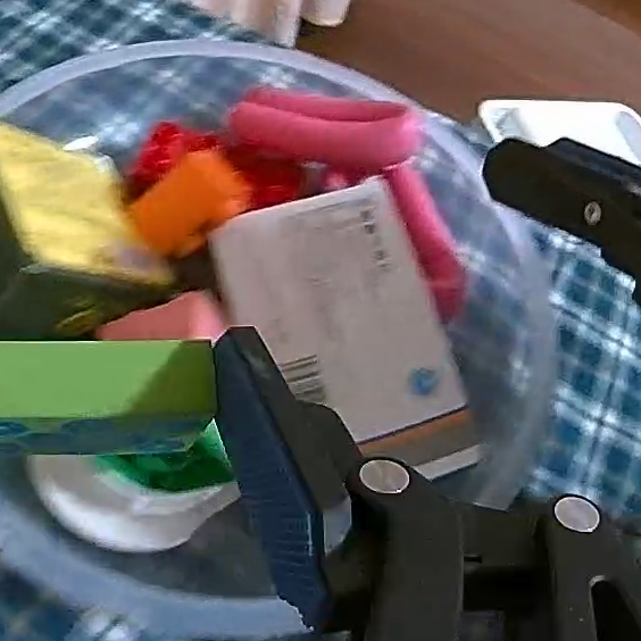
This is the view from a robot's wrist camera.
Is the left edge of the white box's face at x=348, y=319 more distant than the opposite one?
No.

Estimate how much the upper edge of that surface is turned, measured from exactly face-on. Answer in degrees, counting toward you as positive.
-20

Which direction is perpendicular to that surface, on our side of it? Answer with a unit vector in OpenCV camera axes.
(0.14, -0.33, -0.93)

